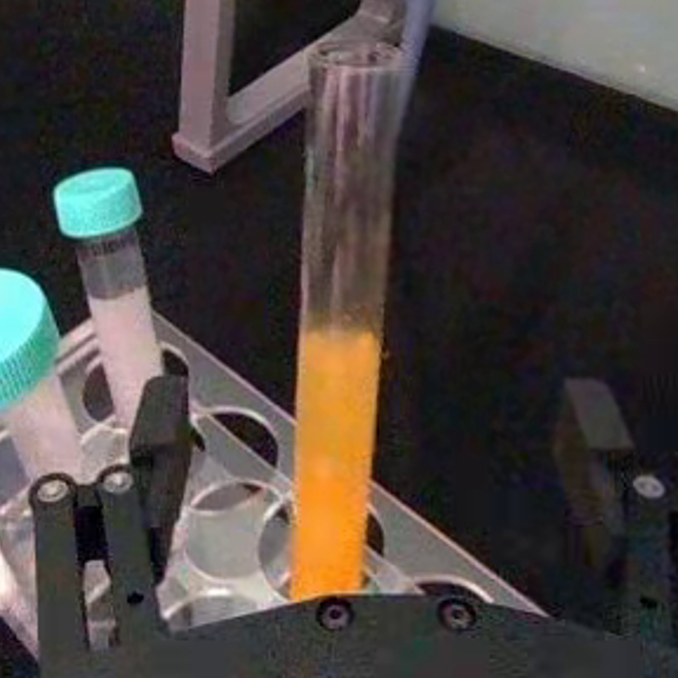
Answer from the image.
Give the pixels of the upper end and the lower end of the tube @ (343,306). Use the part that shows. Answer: (360,42) and (325,601)
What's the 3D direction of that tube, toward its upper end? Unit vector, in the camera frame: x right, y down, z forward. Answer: [0.05, -0.81, -0.58]
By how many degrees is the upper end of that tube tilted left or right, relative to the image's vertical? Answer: 4 deg right
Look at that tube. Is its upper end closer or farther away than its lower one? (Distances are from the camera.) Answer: Closer
